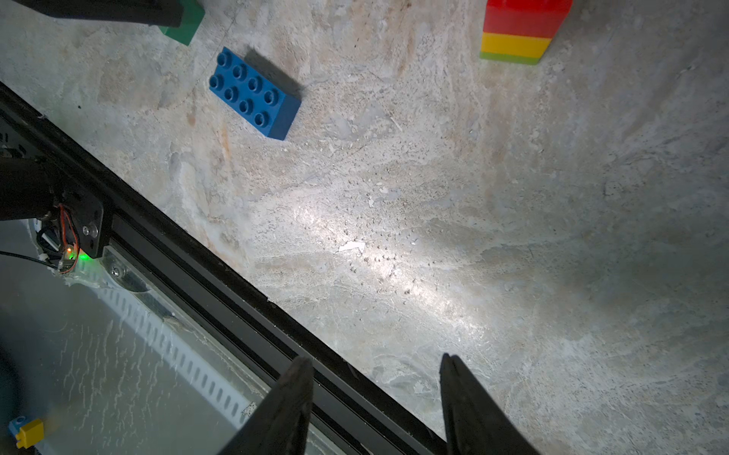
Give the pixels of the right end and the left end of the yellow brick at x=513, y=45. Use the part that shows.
x=547, y=49 and x=480, y=42
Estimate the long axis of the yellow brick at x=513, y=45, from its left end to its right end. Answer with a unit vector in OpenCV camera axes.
(0.90, 0.29, -0.31)
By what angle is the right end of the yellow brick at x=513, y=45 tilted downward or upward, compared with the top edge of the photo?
6° down
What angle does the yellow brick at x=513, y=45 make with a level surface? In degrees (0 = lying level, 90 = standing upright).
4°
